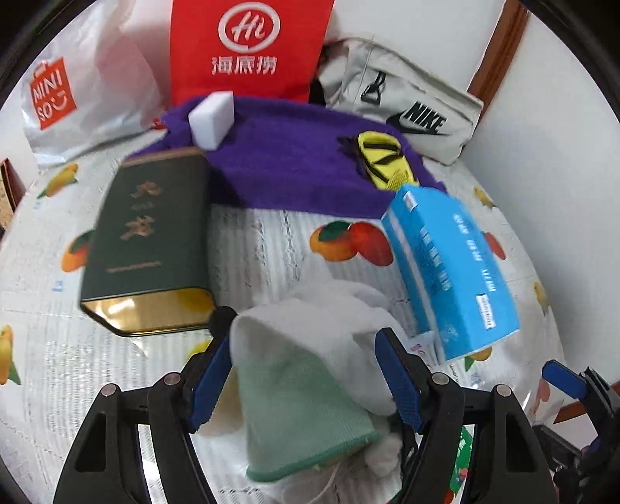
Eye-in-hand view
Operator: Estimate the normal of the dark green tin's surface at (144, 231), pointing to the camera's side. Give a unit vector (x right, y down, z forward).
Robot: (0.24, -0.56, -0.79)
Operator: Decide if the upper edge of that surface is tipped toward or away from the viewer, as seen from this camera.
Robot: Away
